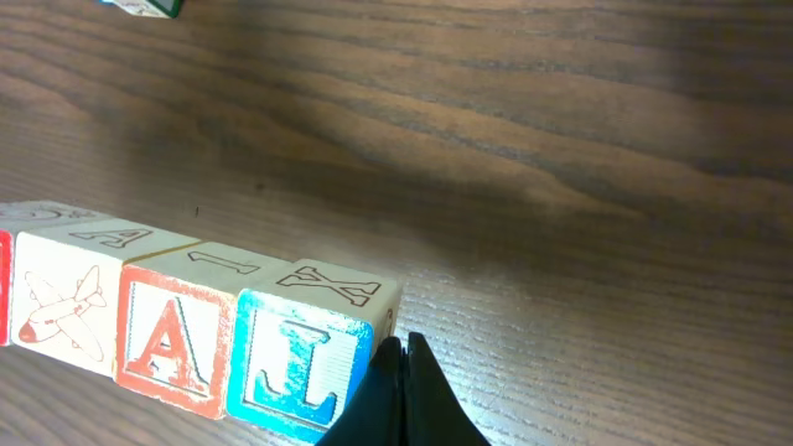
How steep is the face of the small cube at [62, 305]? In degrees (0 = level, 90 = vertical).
11°
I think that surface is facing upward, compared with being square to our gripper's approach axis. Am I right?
yes
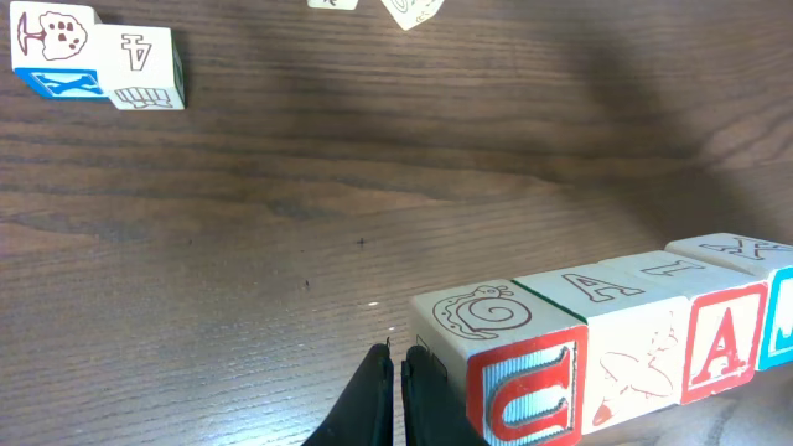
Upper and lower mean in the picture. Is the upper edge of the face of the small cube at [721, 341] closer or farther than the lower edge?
closer
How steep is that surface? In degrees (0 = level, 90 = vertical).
19°
